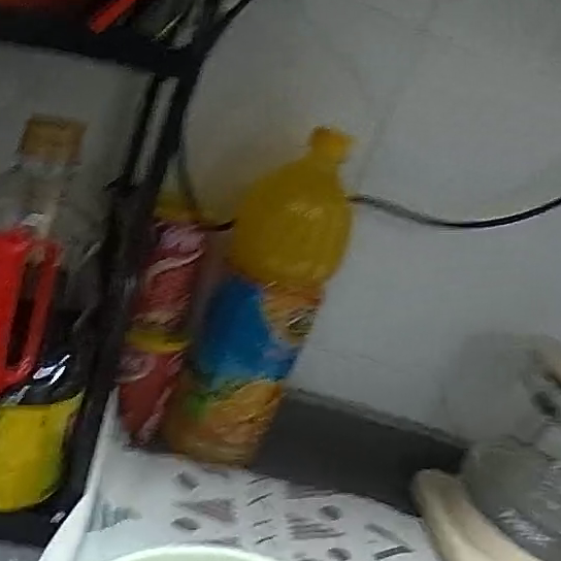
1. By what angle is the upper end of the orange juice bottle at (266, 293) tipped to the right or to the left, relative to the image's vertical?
22° to the right
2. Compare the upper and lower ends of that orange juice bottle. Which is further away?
the lower end
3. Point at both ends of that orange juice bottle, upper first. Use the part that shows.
(333, 128) and (200, 462)
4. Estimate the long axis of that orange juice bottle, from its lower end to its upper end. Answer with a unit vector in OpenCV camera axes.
x=0.36, y=-0.91, z=-0.19
